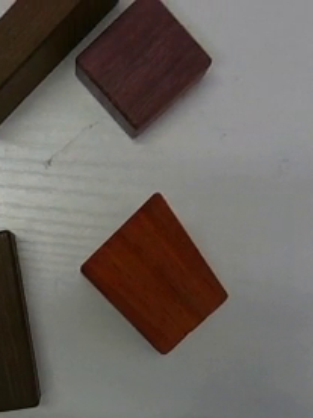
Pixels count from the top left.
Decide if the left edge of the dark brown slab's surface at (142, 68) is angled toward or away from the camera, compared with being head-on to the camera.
toward
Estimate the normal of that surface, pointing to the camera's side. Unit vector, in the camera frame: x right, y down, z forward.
x=0.17, y=-0.07, z=-0.98
